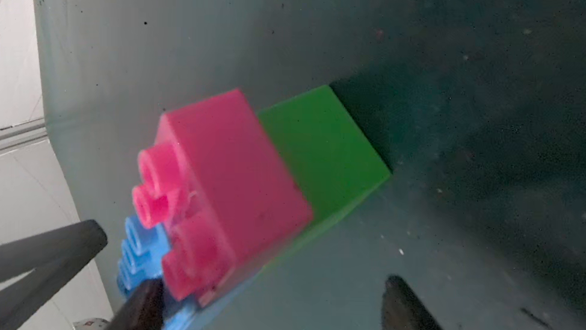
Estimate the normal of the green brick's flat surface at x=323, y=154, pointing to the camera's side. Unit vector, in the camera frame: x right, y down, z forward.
(0.30, -0.40, -0.87)

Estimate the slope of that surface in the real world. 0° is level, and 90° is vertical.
83 deg

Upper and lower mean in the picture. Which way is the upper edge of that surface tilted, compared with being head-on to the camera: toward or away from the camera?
Away

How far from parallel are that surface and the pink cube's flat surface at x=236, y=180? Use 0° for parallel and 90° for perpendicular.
2 deg

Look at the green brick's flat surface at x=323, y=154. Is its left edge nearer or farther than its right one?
Nearer

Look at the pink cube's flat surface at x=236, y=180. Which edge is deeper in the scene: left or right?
Right

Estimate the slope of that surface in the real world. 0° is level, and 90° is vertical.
85 deg

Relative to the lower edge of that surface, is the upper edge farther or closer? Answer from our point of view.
Farther

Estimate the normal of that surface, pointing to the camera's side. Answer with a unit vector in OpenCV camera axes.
(0.31, -0.42, -0.85)

